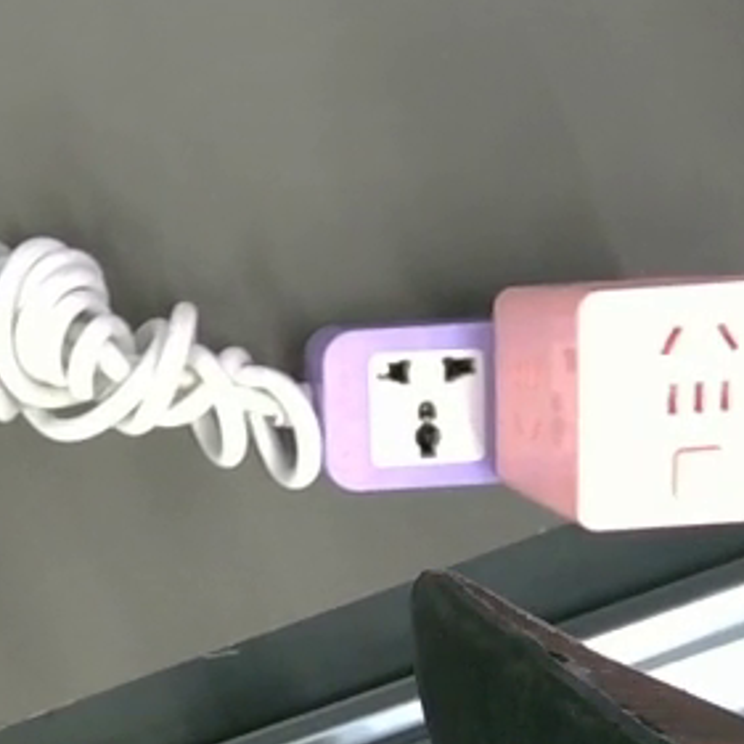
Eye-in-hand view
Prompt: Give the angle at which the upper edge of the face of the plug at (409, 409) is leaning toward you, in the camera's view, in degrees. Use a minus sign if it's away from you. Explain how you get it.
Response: Normal (right, down, forward): x=0.20, y=0.03, z=-0.98
Result: 4

